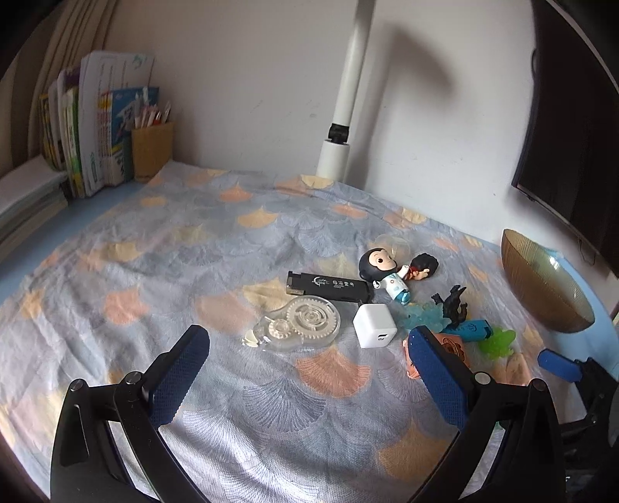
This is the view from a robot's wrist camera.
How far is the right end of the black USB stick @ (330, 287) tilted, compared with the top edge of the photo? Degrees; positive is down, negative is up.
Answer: 9
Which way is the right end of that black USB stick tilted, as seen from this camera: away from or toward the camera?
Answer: Away from the camera.
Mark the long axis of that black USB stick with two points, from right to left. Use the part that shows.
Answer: (373, 294) and (286, 280)
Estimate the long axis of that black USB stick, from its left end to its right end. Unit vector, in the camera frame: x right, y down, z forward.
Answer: x=0.98, y=0.17, z=0.08
